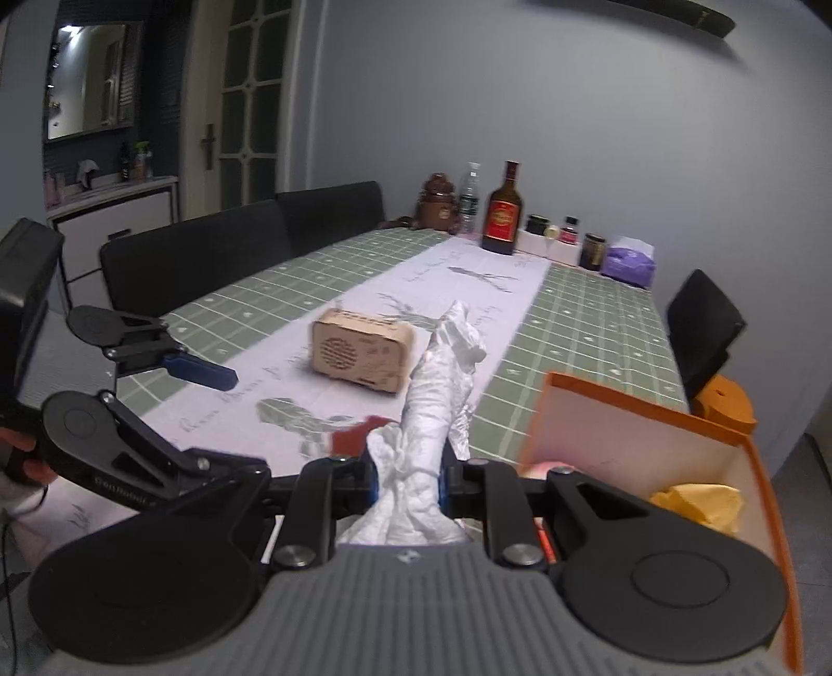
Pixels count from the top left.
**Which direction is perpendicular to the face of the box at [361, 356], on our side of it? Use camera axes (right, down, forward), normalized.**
x=-0.27, y=0.40, z=-0.87

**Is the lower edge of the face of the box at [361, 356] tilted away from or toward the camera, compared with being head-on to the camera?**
away from the camera

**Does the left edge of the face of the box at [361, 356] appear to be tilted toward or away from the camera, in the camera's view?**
away from the camera

